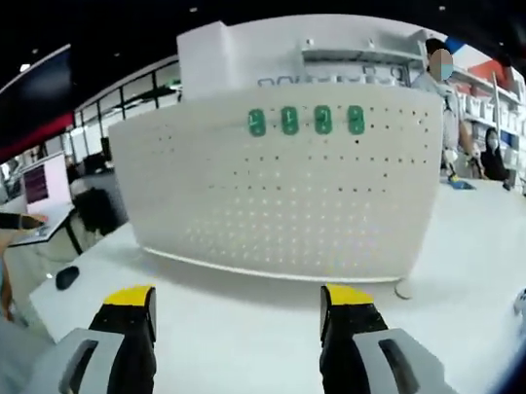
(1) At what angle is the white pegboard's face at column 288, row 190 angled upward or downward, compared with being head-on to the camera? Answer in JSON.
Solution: {"direction": "down", "degrees": 21}
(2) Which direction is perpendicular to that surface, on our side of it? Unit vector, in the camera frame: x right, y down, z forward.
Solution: (-0.24, 0.38, -0.89)
